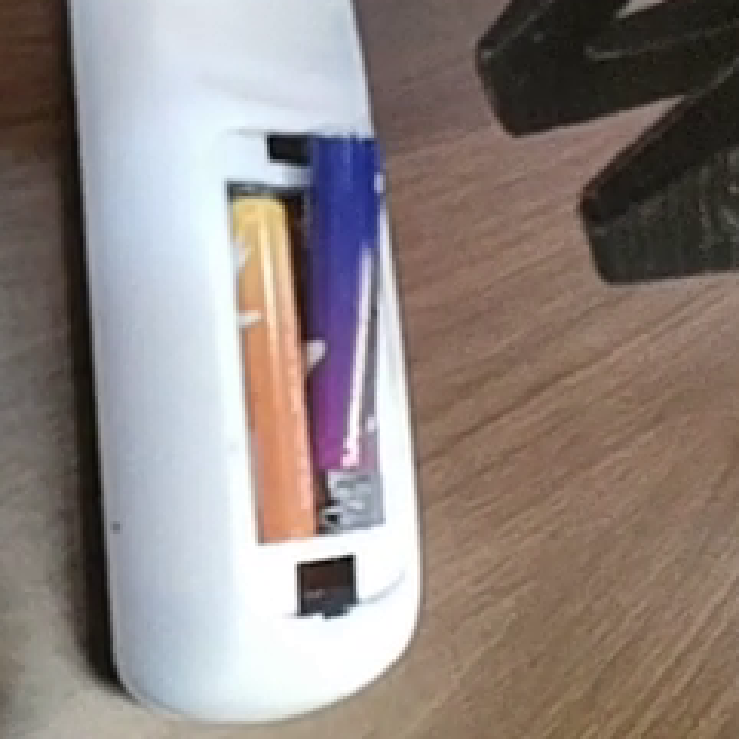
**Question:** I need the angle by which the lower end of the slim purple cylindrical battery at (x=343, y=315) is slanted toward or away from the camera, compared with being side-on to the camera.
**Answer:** 7° toward

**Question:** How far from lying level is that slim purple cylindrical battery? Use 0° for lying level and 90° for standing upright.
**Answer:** 5°

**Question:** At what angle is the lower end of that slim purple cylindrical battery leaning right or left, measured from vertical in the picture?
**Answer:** 1° left

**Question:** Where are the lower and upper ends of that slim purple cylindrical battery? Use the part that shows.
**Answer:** (x=337, y=492) and (x=344, y=139)

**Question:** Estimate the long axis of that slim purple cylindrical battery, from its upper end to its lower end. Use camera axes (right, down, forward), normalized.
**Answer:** x=-0.02, y=1.00, z=-0.06

